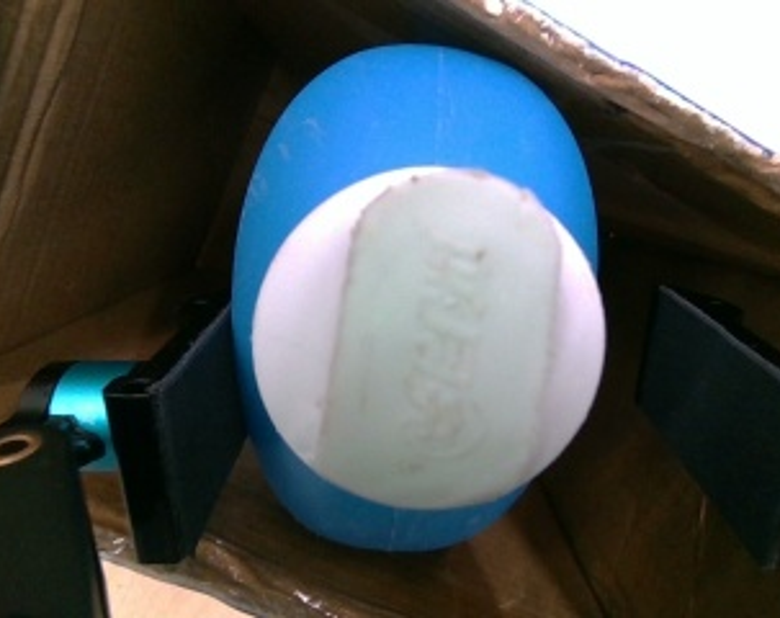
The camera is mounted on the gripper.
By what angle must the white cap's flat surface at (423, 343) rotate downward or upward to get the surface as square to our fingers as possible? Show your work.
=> Normal (right, down, forward): [-0.03, 0.24, -0.97]
Fingers: [0.02, -0.30, 0.95]
Result: turn it 4 degrees downward
